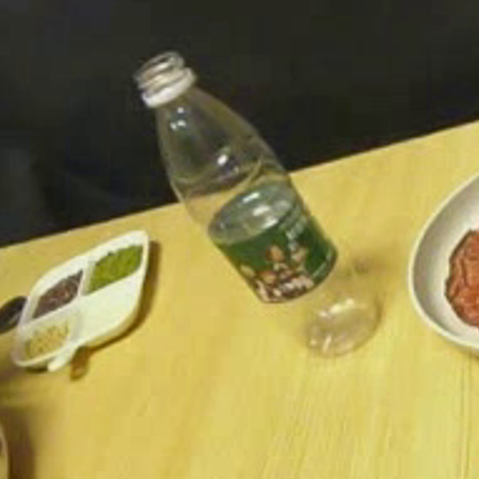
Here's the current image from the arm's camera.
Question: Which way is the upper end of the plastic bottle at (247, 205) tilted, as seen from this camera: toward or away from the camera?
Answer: Toward the camera

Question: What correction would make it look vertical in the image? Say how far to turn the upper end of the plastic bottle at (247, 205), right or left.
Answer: Turn it right by 36 degrees

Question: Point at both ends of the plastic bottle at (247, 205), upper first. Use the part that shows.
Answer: (149, 59) and (359, 344)

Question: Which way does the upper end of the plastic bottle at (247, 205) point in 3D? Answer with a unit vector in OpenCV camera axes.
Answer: x=-0.54, y=-0.78, z=-0.31

